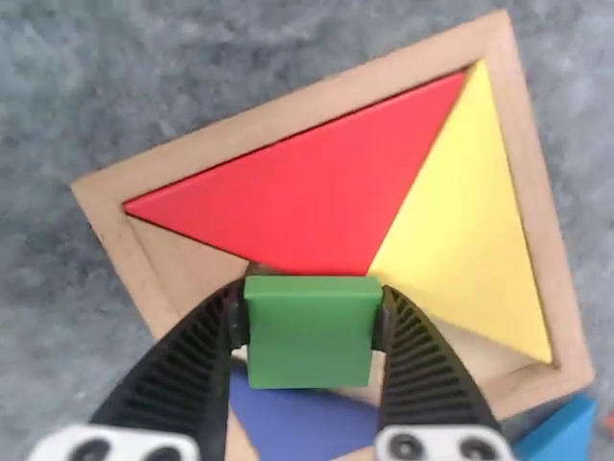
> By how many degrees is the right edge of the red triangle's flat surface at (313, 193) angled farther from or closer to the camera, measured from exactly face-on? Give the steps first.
Normal (right, down, forward): x=0.07, y=0.25, z=-0.97
Result: 5 deg farther from the camera
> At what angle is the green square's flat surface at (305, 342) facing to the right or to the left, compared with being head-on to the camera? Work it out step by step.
Normal (right, down, forward): x=0.02, y=0.41, z=-0.91
Result: 2 deg to the right
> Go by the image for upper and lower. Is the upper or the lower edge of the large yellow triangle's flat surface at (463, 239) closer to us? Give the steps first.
Normal (right, down, forward): x=0.07, y=0.26, z=-0.96
Result: The upper edge
